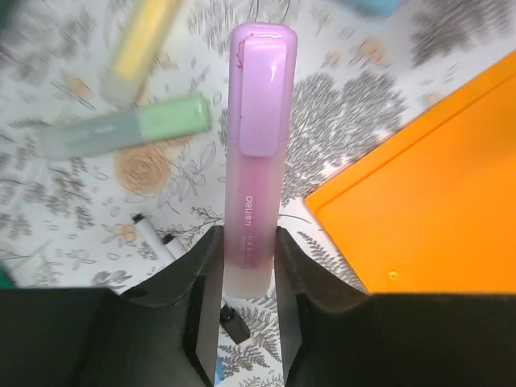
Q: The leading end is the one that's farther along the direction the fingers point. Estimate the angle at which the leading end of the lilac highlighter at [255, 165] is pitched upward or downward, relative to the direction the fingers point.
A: Up by 65 degrees.
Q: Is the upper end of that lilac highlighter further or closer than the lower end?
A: Closer.
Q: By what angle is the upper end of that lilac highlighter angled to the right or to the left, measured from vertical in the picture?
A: Right by 4 degrees.
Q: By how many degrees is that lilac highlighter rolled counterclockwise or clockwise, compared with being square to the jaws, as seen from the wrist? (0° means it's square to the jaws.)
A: CW by 3 degrees.
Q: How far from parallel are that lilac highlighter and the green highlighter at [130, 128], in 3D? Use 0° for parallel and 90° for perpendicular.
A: 75 degrees.
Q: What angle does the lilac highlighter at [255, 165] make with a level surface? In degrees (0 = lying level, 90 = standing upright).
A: 14 degrees.
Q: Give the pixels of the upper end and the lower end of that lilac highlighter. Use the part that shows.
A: [264, 23] and [247, 298]
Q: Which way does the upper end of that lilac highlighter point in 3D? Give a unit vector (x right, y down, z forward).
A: (0.06, -0.91, -0.42)
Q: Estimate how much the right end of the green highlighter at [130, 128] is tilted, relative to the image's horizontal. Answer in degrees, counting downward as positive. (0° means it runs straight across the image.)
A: -12
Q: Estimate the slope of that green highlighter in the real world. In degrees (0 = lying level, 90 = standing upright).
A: 5 degrees.
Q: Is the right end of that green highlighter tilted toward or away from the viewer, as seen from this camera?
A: Toward.
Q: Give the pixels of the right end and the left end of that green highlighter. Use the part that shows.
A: [210, 111] and [37, 148]
